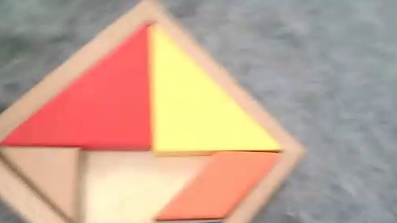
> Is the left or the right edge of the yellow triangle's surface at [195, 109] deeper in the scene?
the right edge
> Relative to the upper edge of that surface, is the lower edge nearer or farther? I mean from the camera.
nearer
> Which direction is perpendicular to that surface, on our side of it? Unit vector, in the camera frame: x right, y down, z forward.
[0.28, -0.37, -0.88]
